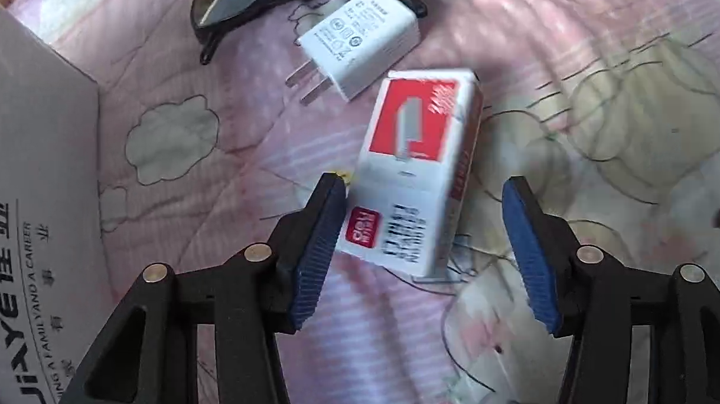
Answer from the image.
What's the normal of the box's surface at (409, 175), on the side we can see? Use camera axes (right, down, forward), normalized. [-0.45, -0.16, -0.88]
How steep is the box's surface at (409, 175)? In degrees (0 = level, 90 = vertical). 13 degrees
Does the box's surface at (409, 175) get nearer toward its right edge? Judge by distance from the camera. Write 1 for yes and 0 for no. 1
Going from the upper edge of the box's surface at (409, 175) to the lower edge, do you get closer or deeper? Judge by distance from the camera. closer
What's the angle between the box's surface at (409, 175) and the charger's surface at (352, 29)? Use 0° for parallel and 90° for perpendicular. 14 degrees
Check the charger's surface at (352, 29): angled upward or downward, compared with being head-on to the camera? up
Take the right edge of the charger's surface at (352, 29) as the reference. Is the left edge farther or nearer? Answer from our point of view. farther
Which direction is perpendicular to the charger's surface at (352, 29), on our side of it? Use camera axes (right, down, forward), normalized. [-0.23, -0.16, -0.96]
